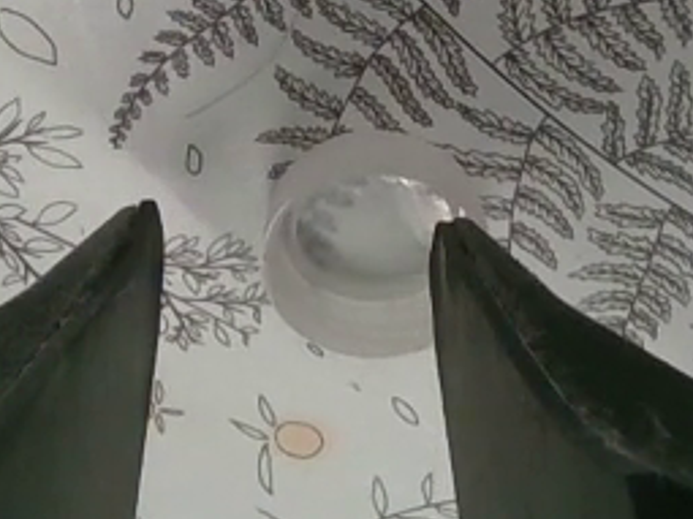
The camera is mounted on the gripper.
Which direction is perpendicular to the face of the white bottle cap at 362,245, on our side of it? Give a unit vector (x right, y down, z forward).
(-0.02, 0.57, -0.82)

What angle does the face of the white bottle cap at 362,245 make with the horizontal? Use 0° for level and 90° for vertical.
1°

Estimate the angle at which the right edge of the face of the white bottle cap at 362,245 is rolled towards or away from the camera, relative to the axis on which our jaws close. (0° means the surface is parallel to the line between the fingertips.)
Towards by 2°

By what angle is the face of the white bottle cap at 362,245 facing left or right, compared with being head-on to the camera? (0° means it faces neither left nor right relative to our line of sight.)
0°

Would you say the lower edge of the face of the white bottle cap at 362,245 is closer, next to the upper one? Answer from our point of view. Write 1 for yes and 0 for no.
0

